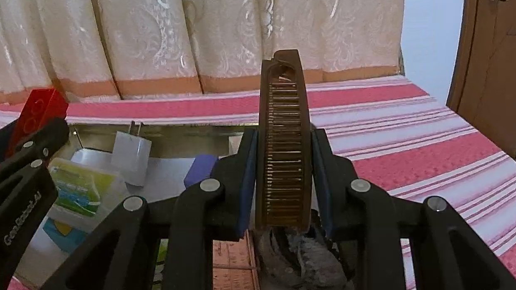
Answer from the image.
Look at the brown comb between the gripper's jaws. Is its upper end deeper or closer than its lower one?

Deeper

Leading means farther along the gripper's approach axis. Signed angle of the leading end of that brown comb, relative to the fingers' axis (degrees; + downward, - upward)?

-34

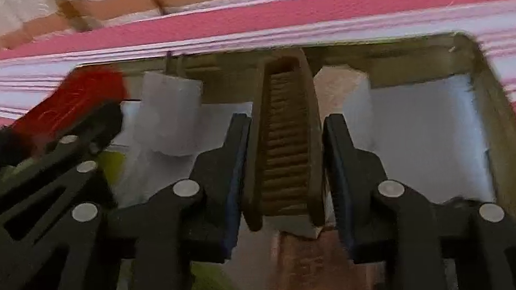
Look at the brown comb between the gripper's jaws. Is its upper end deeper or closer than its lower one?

Deeper

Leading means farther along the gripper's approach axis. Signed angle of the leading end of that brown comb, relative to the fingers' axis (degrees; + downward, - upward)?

-21

